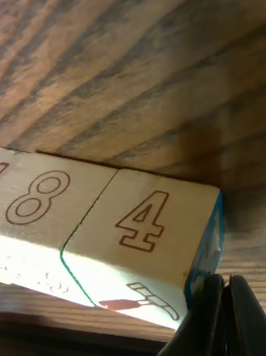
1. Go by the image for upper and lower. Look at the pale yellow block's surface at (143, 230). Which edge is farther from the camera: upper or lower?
Upper.
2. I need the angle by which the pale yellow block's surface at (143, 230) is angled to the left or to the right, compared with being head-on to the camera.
Left by 17 deg.
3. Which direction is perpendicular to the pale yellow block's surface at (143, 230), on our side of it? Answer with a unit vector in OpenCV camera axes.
[-0.26, -0.65, -0.71]
